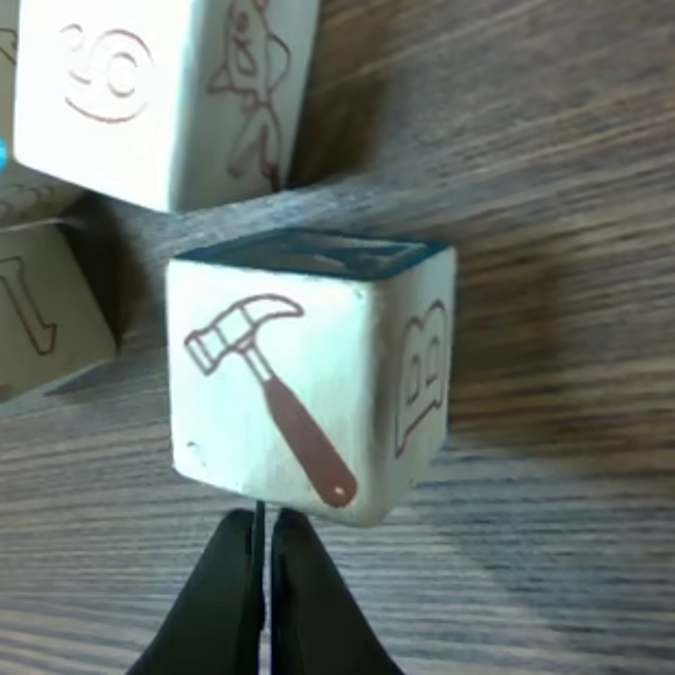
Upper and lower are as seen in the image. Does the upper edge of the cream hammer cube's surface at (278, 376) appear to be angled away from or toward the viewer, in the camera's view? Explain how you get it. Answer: Normal (right, down, forward): x=-0.37, y=0.28, z=-0.88
Result: toward
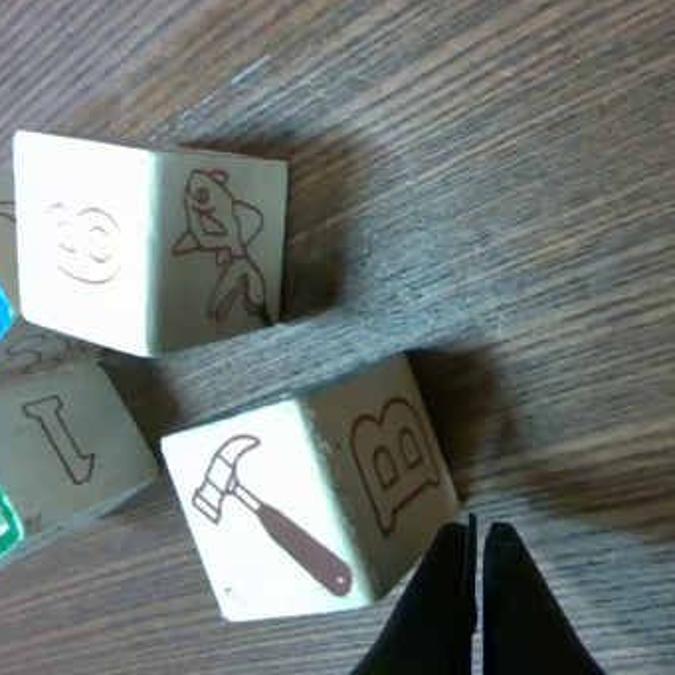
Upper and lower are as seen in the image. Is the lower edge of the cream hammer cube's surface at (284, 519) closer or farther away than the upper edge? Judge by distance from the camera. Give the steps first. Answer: Normal (right, down, forward): x=-0.54, y=0.19, z=-0.82
Result: farther away
